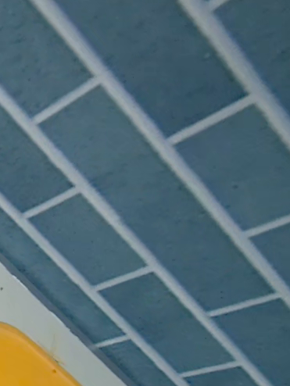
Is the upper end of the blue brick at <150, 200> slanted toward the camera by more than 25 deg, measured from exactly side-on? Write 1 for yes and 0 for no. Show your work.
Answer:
Ends: upper <69, 101>; lower <237, 307>
Axis, lower to upper (right, down, forward): (-0.45, -0.63, -0.64)
Result: 1
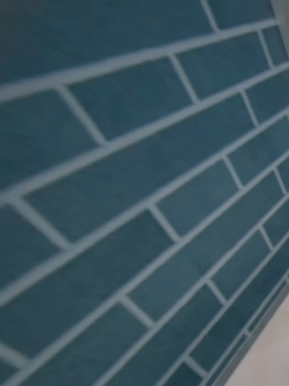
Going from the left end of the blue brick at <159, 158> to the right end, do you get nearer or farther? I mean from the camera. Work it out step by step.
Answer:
Ends: right <247, 107>; left <49, 223>
Axis, left to right (right, down, forward): (0.68, -0.56, 0.48)
Result: farther
